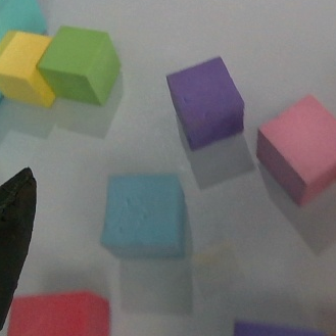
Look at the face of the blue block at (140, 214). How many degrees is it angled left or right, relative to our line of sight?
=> left by 12°
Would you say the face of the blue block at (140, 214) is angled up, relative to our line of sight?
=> yes
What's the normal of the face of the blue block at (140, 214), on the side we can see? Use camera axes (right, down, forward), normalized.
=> x=-0.15, y=-0.39, z=-0.91
